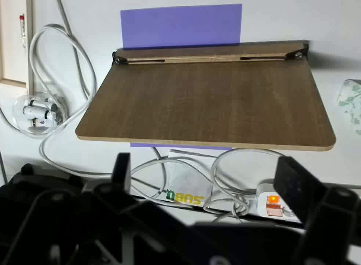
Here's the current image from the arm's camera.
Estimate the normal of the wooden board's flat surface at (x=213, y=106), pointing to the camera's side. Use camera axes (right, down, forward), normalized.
(-0.08, -0.72, -0.69)
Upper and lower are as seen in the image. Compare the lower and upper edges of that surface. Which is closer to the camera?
lower
